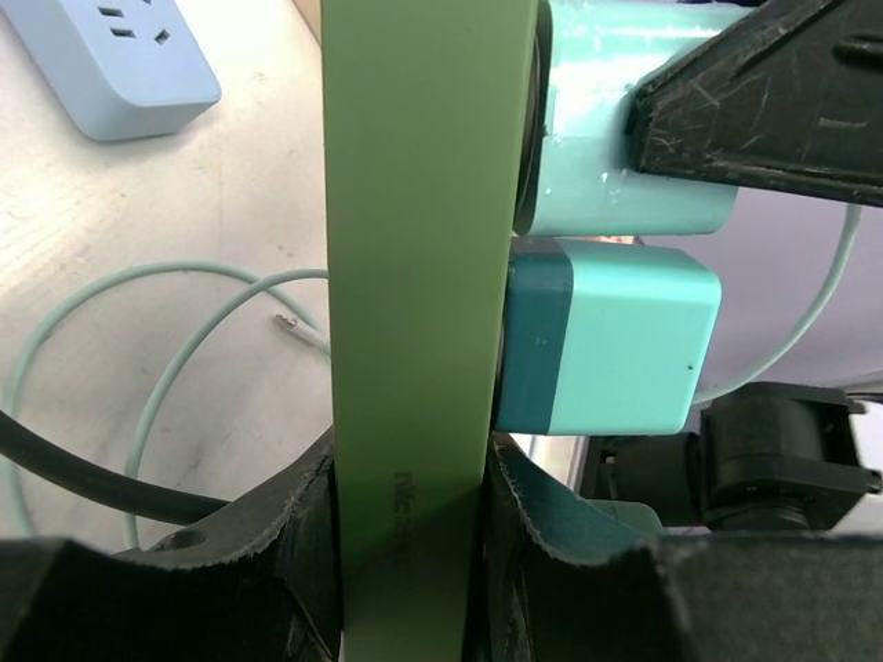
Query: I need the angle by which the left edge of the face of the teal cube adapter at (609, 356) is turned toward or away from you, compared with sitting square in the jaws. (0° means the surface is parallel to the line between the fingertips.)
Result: Toward me by 2°.
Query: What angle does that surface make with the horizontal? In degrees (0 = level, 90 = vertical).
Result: 59°.
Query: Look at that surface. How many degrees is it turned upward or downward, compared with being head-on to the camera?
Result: Downward by 25°.
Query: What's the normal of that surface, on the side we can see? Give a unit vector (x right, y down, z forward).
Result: x=0.03, y=0.36, z=-0.93
